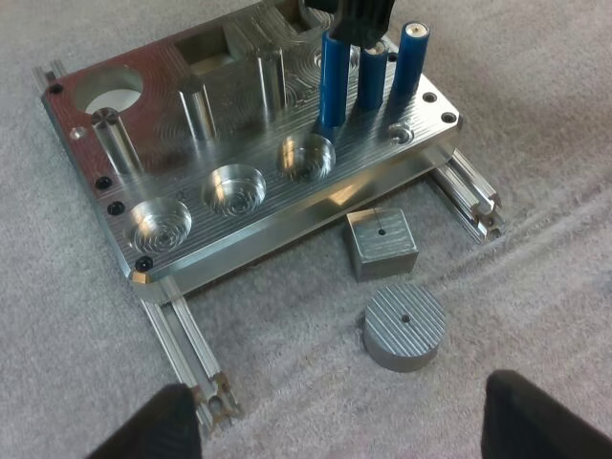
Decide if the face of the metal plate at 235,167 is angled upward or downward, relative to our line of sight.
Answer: Upward
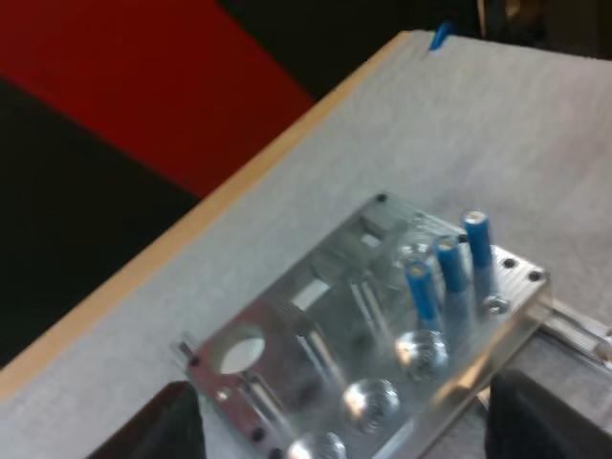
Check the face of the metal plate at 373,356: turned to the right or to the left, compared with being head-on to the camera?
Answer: To the left
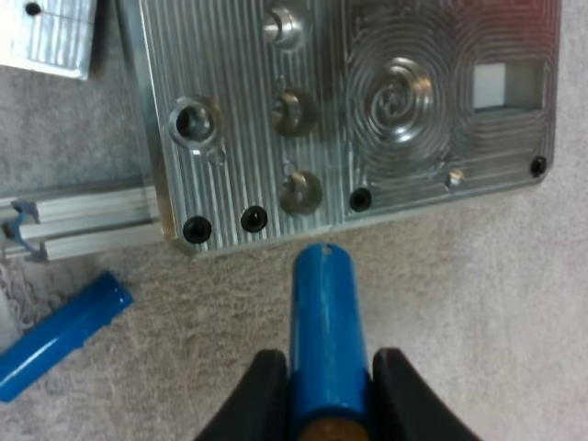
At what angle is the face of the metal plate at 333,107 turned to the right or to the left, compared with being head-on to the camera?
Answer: To the right by 27 degrees
